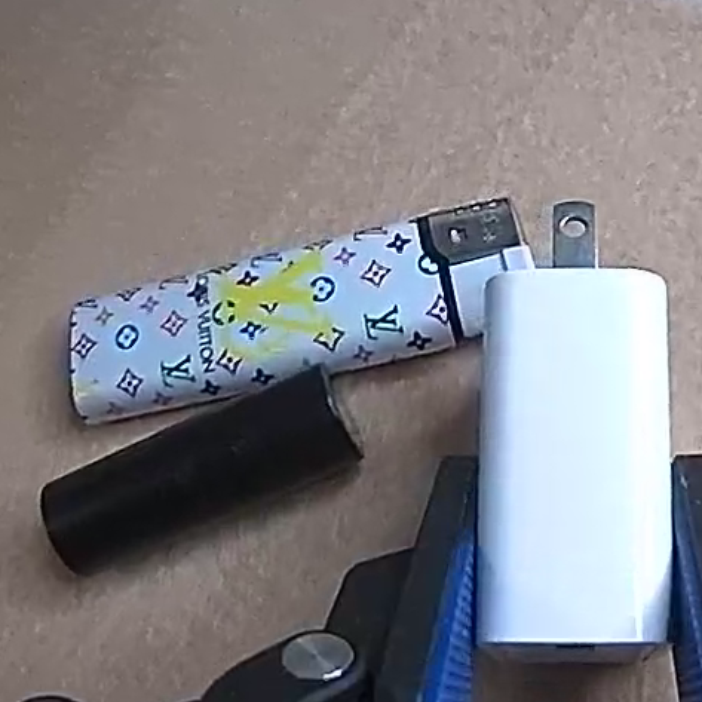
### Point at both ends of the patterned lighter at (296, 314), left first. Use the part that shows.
(65, 375) and (530, 253)

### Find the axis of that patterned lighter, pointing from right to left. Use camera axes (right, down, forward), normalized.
(-0.95, 0.25, 0.17)

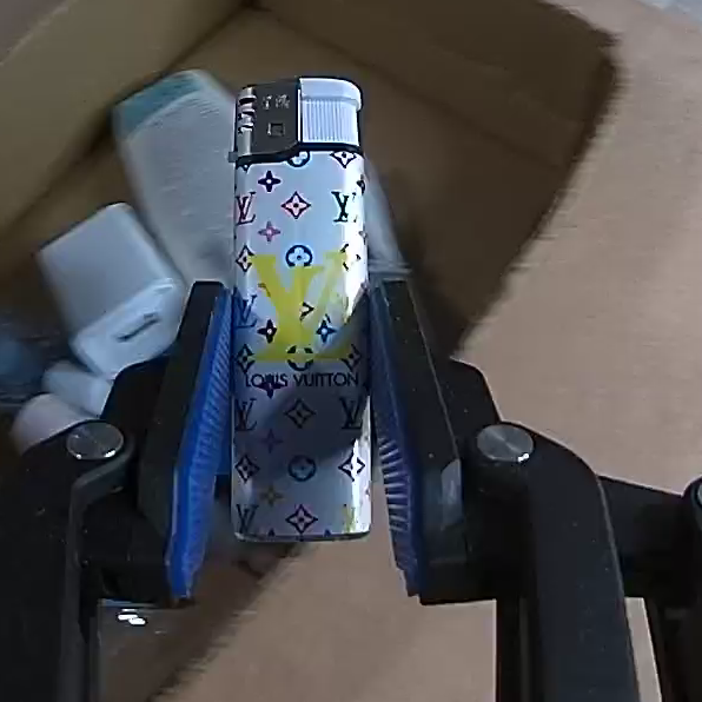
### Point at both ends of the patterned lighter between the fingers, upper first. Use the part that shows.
(299, 78) and (306, 541)

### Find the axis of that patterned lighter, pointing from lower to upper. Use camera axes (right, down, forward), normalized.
(-0.03, -1.00, 0.01)

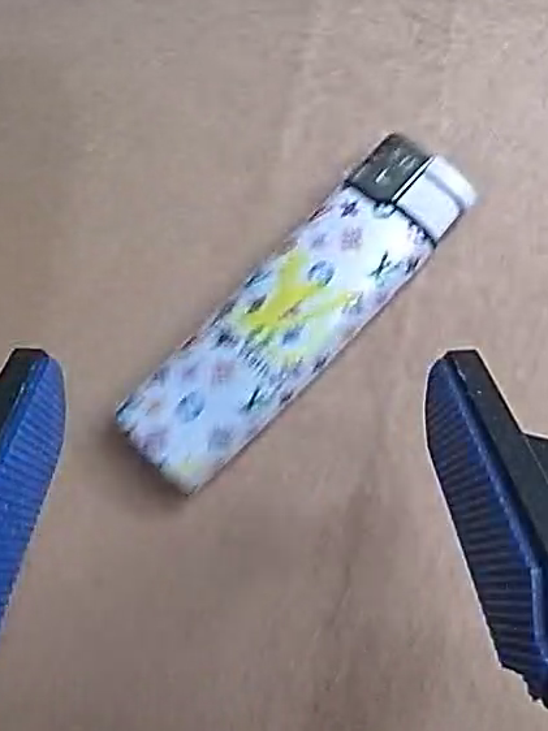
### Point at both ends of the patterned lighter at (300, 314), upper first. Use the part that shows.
(442, 156) and (153, 466)

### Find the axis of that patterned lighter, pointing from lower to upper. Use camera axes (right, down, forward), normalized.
(0.68, -0.73, 0.05)

